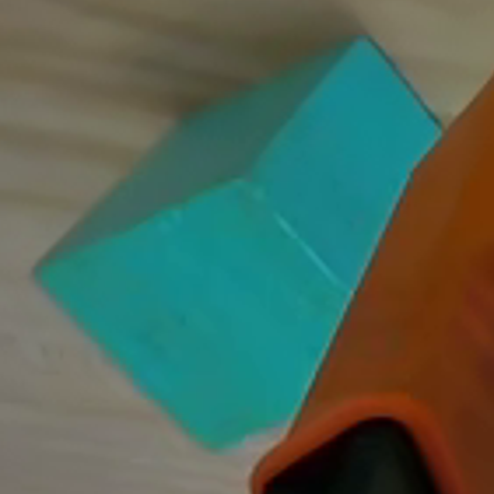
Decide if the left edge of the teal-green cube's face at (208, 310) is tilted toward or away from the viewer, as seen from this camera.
away
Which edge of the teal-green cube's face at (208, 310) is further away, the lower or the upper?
lower
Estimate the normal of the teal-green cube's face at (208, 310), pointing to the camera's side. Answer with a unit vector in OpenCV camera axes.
[-0.43, 0.59, -0.69]
